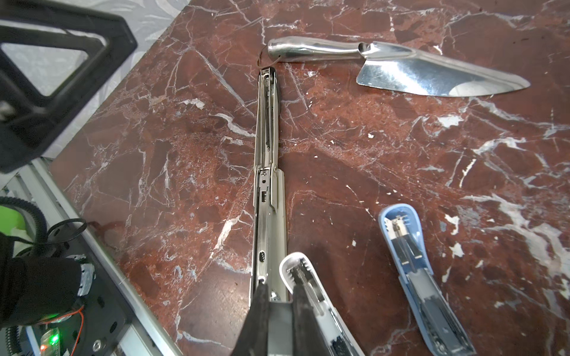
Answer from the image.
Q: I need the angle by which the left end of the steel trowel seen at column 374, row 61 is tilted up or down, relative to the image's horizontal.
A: 12° up
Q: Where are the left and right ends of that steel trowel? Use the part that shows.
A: column 264, row 38 and column 524, row 92
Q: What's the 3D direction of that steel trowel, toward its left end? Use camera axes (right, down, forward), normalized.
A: x=-0.89, y=-0.37, z=0.28
